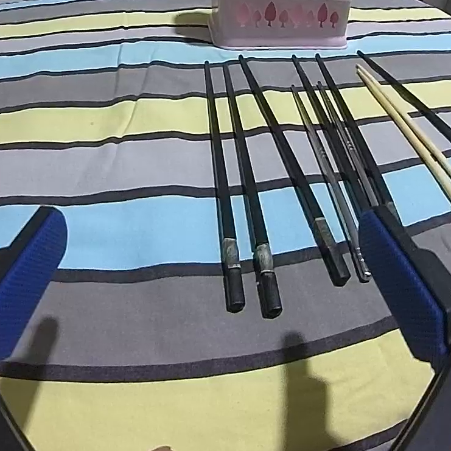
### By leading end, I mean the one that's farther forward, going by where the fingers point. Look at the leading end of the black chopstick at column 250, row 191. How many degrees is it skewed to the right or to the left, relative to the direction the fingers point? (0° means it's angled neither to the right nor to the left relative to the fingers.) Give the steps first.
Ends: upper column 224, row 64; lower column 273, row 317
Axis, lower to upper (right, down, forward): (-0.09, -0.78, 0.62)
Fingers: (-0.05, -0.56, 0.83)
Result: To the left by 3 degrees

